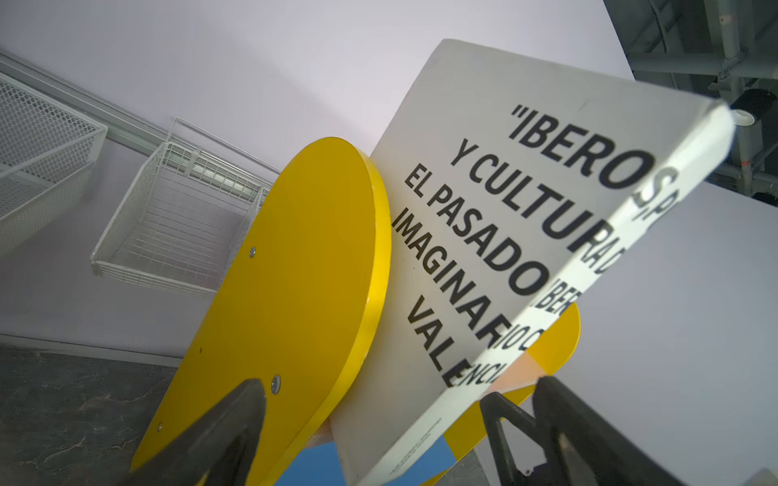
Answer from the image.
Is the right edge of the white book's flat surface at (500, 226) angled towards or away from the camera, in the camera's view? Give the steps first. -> Normal (right, down, forward): (-0.76, -0.28, -0.59)
Result: towards
